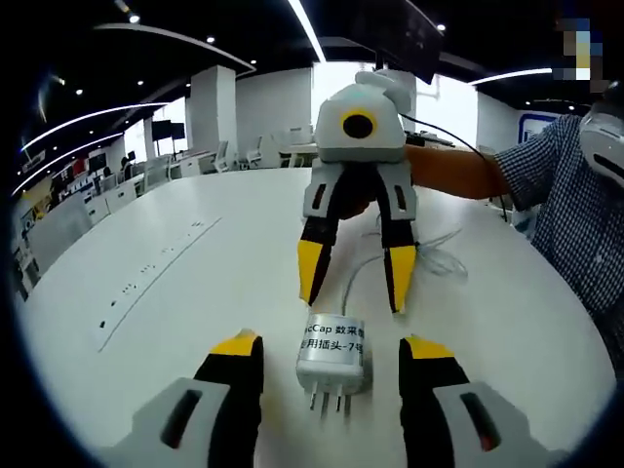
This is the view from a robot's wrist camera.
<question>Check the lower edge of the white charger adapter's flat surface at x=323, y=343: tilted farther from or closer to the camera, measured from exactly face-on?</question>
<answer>Closer</answer>
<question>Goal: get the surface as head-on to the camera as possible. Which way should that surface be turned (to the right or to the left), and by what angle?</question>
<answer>Turn it right by 5°</answer>
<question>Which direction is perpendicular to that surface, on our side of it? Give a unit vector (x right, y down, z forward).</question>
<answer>[-0.11, -0.84, -0.53]</answer>
